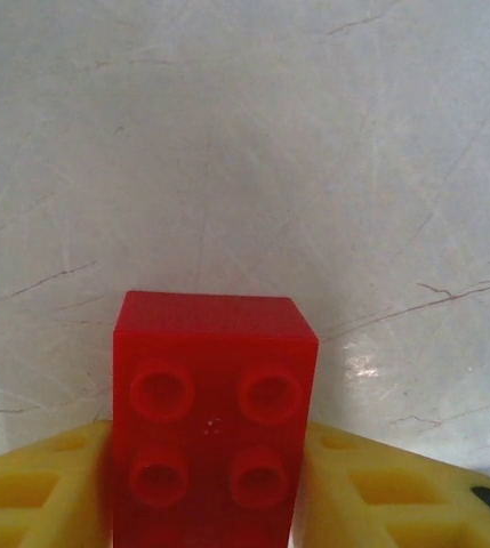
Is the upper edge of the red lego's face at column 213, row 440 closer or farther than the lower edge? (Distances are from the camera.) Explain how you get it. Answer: Normal (right, down, forward): (0.14, 0.26, -0.95)
Result: closer
